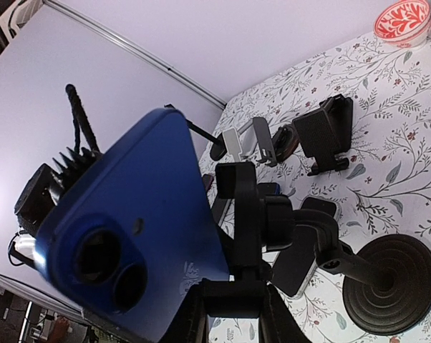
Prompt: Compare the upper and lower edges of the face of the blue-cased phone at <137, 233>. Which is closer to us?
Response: upper

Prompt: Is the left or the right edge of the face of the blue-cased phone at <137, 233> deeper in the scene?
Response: right

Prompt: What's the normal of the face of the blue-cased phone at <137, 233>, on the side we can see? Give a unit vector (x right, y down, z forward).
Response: x=0.91, y=0.10, z=-0.39

